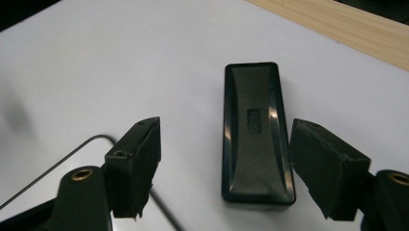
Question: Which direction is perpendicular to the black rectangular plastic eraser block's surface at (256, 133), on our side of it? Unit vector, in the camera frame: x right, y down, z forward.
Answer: [-0.17, -0.46, -0.87]

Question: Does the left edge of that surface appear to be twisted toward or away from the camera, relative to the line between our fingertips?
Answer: Away

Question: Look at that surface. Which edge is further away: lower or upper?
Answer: The upper edge

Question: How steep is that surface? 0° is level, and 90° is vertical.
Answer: 2°

